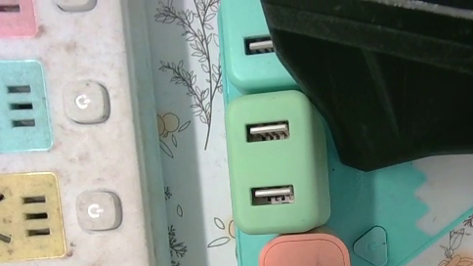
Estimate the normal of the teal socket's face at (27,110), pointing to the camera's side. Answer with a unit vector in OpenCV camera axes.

x=-0.09, y=-0.17, z=-0.98

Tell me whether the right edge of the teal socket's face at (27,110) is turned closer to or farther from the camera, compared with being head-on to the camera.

Closer to the camera

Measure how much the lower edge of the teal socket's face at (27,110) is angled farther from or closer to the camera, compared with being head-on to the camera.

Closer to the camera by 12 deg

